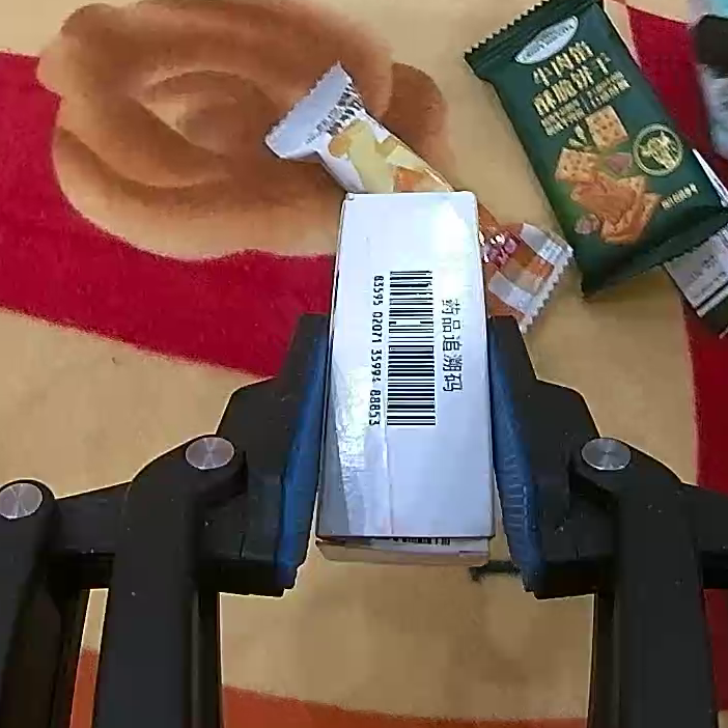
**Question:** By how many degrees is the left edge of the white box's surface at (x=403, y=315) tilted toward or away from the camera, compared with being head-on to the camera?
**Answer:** 4° away

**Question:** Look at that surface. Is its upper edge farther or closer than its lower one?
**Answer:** Farther

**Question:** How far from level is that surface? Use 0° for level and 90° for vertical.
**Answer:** 16°

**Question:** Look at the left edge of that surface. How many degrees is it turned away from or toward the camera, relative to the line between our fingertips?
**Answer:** 4° away

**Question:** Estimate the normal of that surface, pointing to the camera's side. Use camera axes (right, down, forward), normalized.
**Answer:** [-0.11, -0.42, -0.90]

